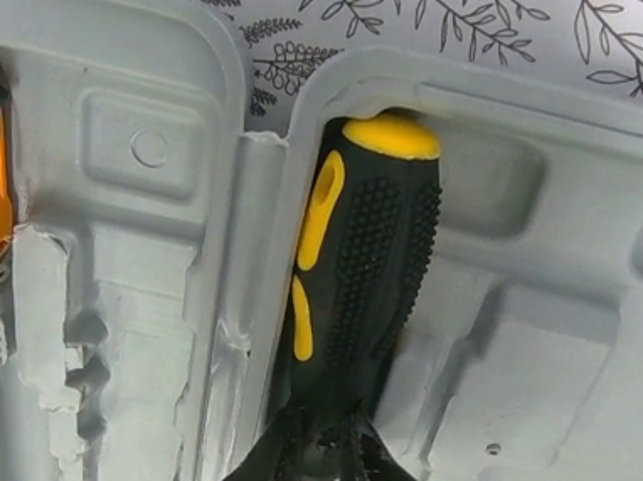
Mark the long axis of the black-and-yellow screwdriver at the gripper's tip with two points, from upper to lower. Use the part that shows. (x=391, y=114) and (x=324, y=424)
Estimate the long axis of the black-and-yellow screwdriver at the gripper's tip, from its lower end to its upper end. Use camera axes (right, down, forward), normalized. (0.16, -0.90, -0.41)
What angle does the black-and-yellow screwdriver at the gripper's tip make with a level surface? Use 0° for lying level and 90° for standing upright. 3°
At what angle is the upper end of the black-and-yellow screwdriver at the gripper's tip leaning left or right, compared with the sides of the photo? Right by 12°
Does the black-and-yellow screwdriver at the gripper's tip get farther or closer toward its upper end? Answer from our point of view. Closer
